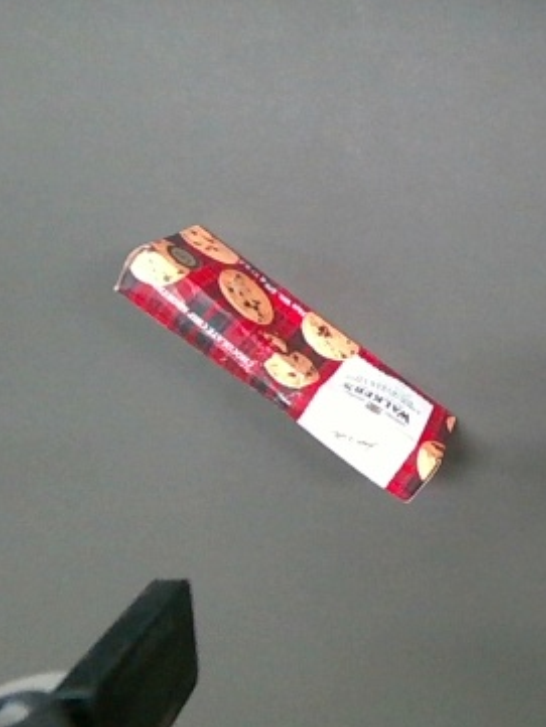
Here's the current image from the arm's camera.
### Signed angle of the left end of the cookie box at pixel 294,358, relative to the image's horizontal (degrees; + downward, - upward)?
-38

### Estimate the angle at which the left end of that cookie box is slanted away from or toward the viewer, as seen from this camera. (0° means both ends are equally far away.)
away from the viewer by 6°

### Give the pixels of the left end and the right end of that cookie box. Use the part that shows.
142,240 and 437,469

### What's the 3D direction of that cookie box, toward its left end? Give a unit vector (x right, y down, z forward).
x=-0.78, y=-0.62, z=0.11

